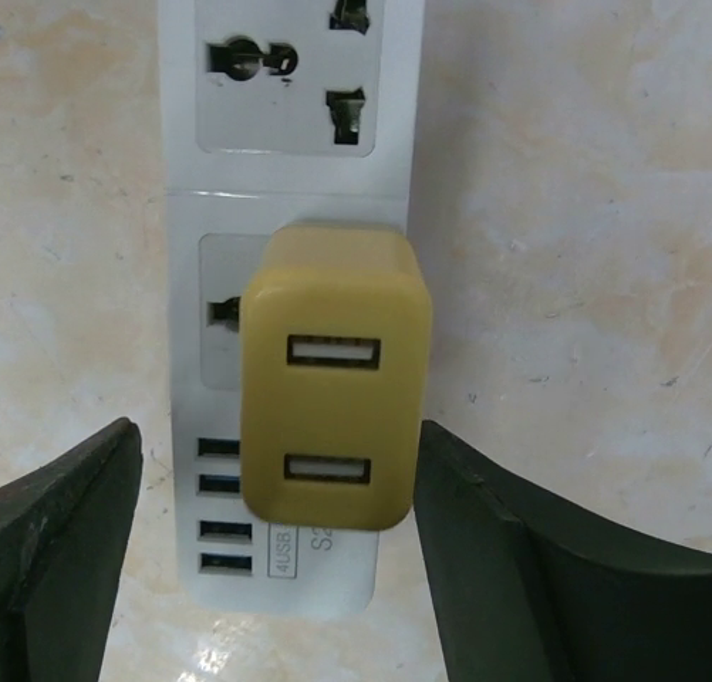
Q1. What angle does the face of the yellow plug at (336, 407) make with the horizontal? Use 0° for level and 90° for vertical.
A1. 1°

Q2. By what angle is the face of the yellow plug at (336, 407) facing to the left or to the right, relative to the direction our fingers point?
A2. left by 6°

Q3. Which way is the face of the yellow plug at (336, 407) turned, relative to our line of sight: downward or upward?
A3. down

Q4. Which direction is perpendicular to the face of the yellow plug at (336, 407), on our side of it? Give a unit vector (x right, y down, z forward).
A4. [0.01, 0.32, -0.95]

